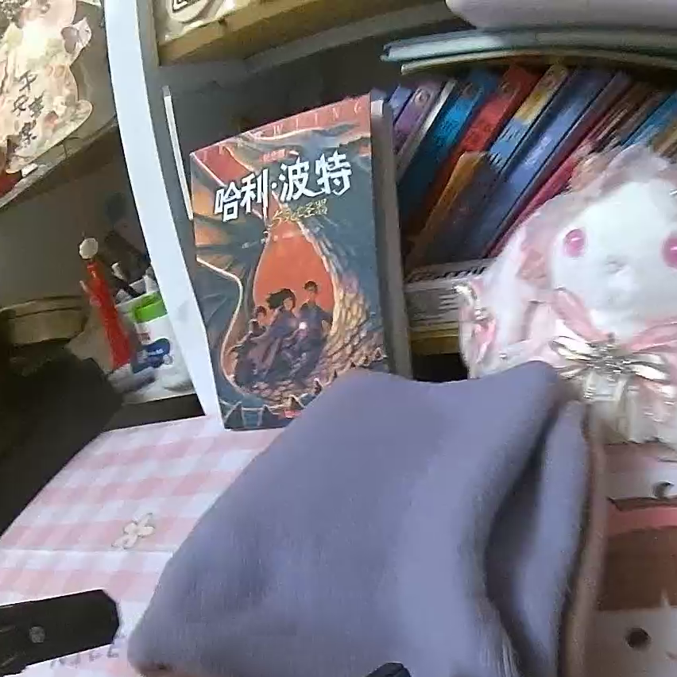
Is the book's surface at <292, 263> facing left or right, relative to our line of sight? Left
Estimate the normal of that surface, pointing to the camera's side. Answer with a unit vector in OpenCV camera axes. x=-0.56, y=0.20, z=-0.80
